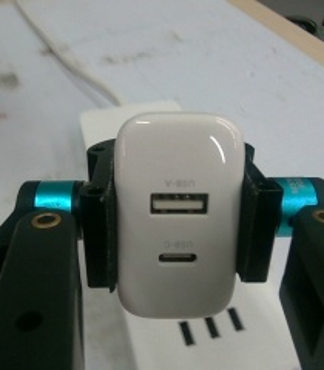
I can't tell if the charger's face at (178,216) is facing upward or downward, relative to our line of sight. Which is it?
Downward
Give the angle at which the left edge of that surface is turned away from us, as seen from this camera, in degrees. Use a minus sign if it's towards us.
-7
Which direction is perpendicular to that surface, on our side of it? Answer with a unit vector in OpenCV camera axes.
(0.07, 0.19, -0.98)
